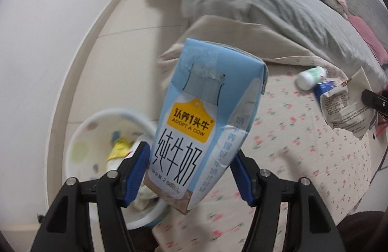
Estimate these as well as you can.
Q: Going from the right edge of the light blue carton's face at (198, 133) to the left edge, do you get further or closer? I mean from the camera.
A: further
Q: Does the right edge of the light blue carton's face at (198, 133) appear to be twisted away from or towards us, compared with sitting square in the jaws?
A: towards
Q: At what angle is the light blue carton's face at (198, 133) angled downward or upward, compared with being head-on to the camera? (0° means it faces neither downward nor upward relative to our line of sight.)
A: 10 degrees down
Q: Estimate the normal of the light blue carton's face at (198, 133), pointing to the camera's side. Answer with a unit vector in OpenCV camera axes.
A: (-0.36, 0.11, -0.93)
